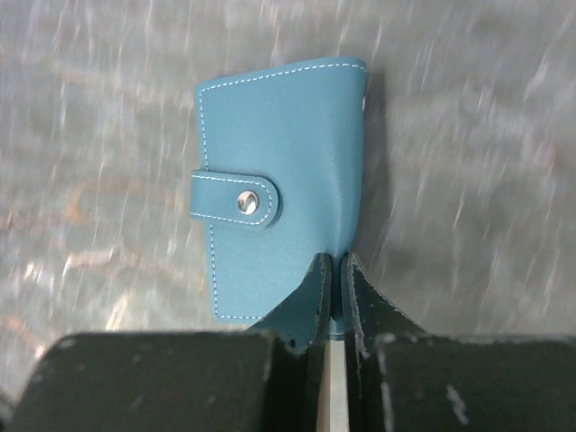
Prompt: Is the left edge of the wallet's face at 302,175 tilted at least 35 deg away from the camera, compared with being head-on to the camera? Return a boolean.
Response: False

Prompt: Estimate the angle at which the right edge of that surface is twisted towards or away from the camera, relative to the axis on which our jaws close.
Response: Towards the camera by 19 deg

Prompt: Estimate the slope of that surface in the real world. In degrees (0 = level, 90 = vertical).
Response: 4 deg

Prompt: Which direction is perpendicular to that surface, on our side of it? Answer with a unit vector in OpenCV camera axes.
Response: (-0.45, 0.08, -0.89)

